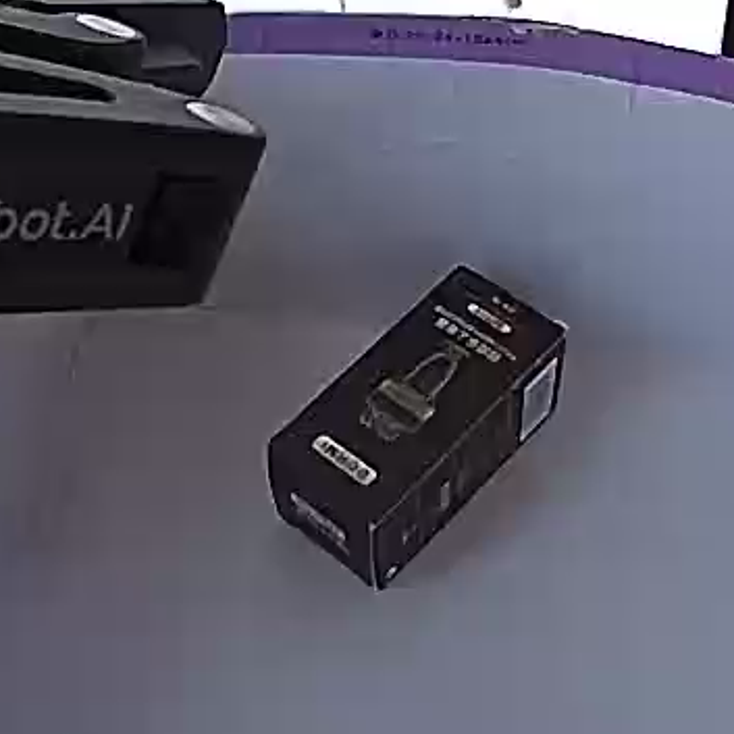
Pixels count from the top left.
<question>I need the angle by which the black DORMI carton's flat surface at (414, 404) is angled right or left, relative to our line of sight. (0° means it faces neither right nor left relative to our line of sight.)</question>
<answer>3 degrees left</answer>
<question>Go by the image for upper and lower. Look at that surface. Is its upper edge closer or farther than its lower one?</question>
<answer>Farther</answer>
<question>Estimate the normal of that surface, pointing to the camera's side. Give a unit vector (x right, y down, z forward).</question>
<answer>x=-0.08, y=-0.57, z=-0.82</answer>
